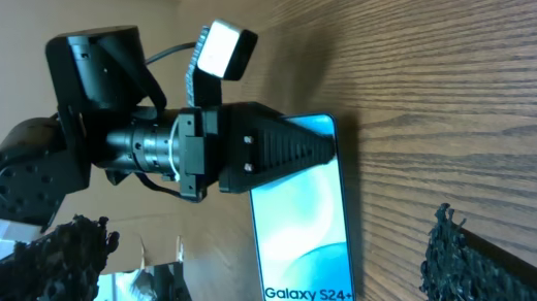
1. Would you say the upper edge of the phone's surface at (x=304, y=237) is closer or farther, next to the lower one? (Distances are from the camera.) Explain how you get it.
Normal (right, down, forward): x=-0.26, y=0.17, z=-0.95
Result: closer
